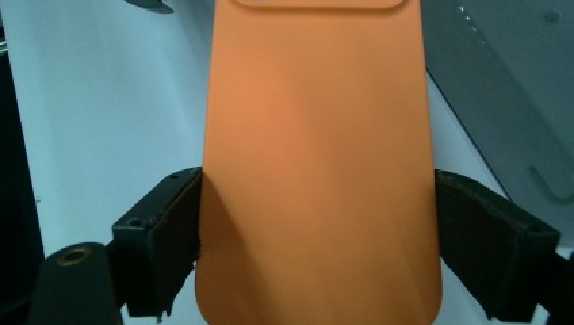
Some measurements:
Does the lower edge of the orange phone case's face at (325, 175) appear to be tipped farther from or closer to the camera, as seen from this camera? Closer to the camera
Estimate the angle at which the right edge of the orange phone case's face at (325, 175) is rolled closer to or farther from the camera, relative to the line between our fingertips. Closer to the camera by 2°
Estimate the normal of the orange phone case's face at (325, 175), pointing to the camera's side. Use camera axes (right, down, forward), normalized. [-0.02, -0.19, -0.98]
